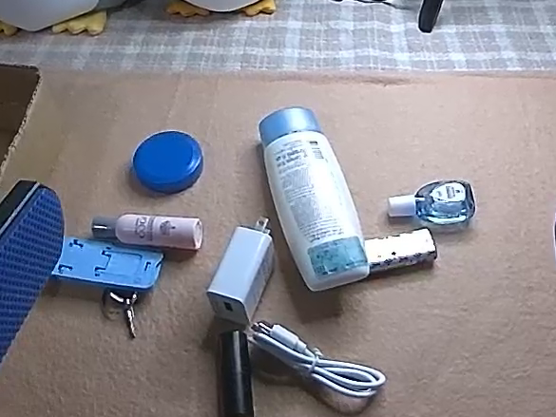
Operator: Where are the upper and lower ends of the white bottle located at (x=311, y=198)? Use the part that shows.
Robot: (x=282, y=108) and (x=340, y=287)
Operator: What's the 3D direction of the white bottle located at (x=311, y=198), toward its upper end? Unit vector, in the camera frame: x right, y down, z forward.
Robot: (-0.20, -0.78, 0.60)
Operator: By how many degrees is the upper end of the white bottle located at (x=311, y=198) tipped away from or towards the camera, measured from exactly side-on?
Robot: Away by 38°.
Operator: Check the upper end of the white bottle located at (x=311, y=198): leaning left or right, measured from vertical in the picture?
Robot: Left.
